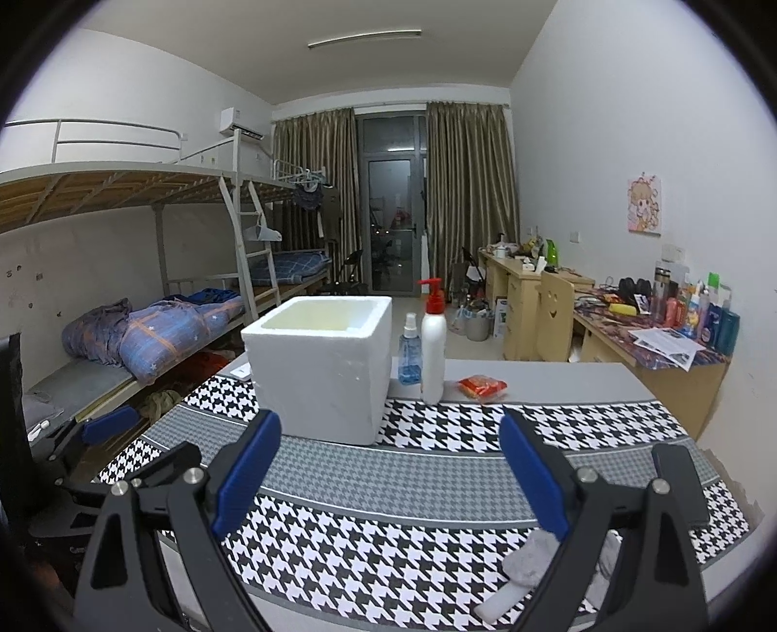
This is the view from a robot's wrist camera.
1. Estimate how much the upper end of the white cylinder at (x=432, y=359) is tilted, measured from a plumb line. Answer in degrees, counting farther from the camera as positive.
3
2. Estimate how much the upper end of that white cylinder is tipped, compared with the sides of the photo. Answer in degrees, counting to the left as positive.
-1
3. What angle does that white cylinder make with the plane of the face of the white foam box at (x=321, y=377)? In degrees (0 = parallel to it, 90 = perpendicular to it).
3°
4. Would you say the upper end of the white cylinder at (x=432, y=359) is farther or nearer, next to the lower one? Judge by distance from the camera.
nearer
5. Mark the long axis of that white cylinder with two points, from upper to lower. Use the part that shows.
(x=433, y=313) and (x=431, y=404)
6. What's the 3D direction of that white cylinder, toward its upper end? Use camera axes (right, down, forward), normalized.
(-0.03, -0.97, -0.25)
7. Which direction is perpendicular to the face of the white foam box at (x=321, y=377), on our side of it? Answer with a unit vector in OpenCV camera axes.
(-0.14, 0.31, -0.94)
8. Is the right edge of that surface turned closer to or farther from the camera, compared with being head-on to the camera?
closer
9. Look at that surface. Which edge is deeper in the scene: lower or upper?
lower
